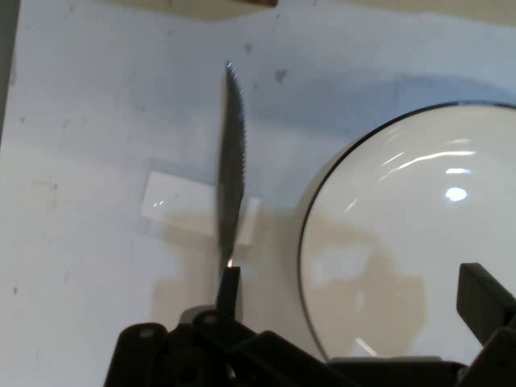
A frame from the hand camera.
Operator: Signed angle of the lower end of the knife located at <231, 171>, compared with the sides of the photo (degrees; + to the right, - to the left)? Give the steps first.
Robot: Ends: lower <225, 277>; upper <237, 62>
Result: -3
